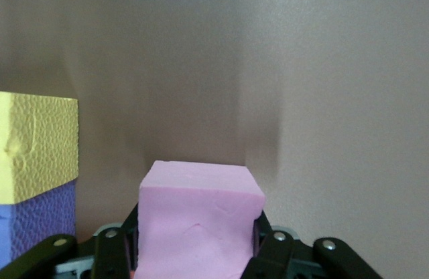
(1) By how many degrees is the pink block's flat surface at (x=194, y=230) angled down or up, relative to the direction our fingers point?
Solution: 0 deg
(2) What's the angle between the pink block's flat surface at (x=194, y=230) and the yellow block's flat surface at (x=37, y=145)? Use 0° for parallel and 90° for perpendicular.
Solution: 81 deg
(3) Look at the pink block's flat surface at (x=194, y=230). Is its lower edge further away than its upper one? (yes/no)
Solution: Yes
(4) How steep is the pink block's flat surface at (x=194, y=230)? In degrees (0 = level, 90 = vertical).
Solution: 8 deg
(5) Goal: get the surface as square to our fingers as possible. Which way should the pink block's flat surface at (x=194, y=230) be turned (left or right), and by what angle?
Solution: Turn it left by 5 deg
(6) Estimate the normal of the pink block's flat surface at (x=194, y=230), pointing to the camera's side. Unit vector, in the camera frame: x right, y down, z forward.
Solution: [0.07, 0.16, -0.99]
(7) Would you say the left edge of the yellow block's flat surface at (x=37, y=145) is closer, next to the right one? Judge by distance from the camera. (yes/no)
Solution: Yes
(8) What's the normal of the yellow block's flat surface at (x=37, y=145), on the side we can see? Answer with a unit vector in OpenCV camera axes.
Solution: [1.00, 0.02, -0.08]
